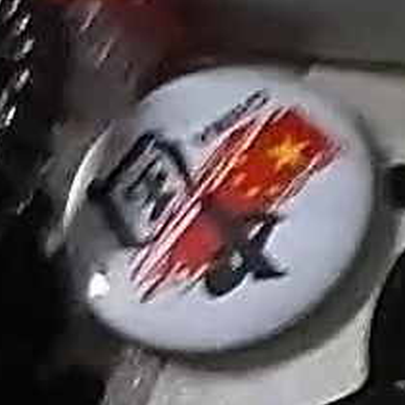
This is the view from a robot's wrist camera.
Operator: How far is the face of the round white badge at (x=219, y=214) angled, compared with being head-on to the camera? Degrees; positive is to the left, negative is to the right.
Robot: 18
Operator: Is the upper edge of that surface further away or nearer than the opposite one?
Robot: Further away
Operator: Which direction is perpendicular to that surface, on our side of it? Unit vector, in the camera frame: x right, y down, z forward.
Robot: (-0.28, -0.52, -0.81)
